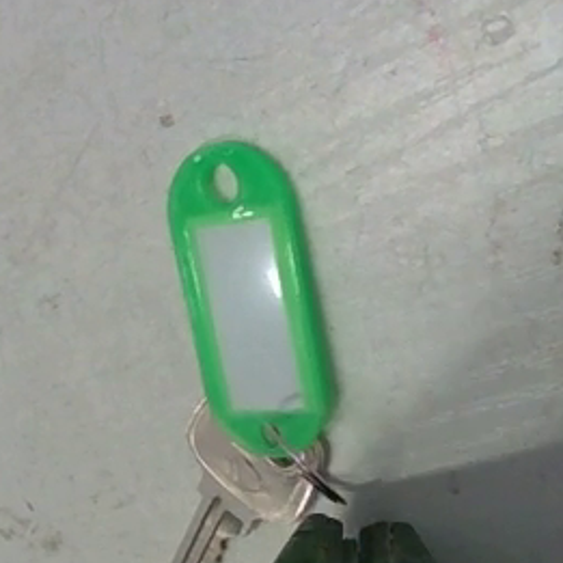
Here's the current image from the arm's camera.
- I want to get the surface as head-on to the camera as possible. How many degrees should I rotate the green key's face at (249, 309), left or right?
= turn it right by 34°
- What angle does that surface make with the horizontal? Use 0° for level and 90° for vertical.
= 2°
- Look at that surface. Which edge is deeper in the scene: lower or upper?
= lower
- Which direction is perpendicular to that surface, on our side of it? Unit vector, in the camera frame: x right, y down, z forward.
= [-0.52, 0.20, -0.83]
